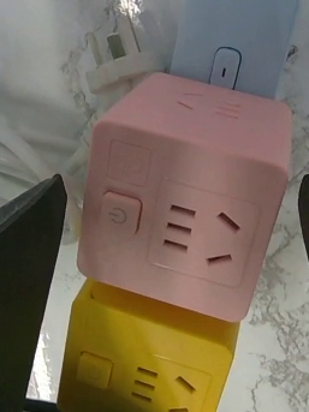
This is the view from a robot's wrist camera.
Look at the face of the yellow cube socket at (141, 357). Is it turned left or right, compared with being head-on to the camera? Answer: Left.
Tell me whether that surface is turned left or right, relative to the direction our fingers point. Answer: Left.
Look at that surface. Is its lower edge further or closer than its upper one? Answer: Further.
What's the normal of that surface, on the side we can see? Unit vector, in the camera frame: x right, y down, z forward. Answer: (-0.25, 0.45, -0.85)
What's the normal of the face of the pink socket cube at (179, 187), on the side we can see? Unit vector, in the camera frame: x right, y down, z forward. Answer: (-0.26, 0.45, -0.85)
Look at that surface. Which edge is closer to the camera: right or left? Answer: Right.
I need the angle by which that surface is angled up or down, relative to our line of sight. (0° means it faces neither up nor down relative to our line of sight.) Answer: Down by 25 deg.
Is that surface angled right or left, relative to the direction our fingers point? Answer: Left.
